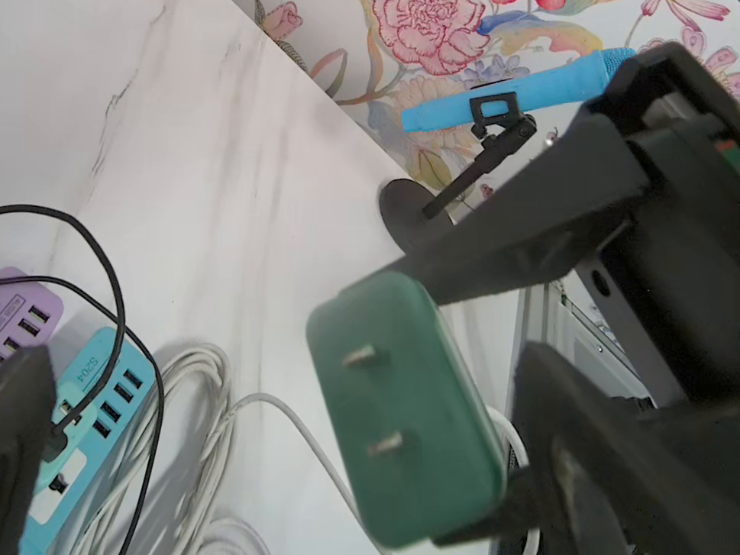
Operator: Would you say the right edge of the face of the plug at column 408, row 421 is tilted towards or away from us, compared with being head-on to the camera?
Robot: towards us
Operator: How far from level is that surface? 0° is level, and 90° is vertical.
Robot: 60°
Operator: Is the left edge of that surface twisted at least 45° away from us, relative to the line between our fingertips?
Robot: no
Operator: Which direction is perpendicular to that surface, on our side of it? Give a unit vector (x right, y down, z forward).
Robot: (-0.27, -0.13, -0.95)
